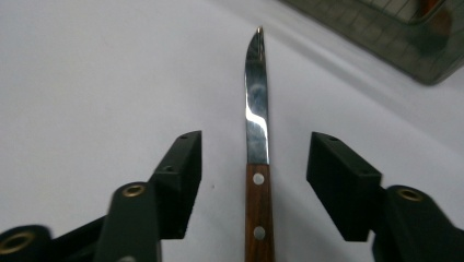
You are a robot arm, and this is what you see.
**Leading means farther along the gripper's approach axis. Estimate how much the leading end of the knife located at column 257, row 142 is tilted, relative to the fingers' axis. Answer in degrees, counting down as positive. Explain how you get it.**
Ends: upper column 254, row 28; lower column 259, row 261
Axis, lower to upper (right, down, forward): (0.02, -0.92, 0.40)
Fingers: (-0.01, -0.29, 0.96)
Result: -49

